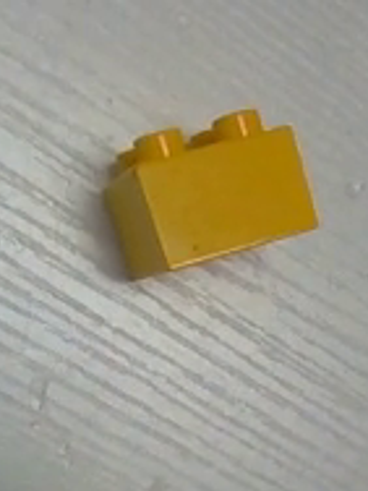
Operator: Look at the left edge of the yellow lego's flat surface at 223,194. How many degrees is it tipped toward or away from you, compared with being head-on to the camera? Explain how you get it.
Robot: Normal (right, down, forward): [0.26, -0.11, -0.96]
Result: 17° toward
